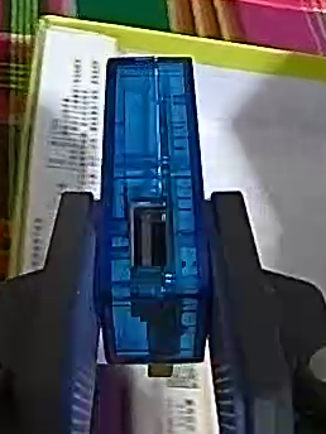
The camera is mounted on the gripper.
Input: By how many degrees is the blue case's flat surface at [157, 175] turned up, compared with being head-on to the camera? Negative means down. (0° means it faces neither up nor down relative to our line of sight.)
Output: 38
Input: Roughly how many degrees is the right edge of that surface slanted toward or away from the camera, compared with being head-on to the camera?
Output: Toward by 4 degrees
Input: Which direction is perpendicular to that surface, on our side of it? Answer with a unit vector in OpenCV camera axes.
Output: x=-0.05, y=-0.57, z=-0.82
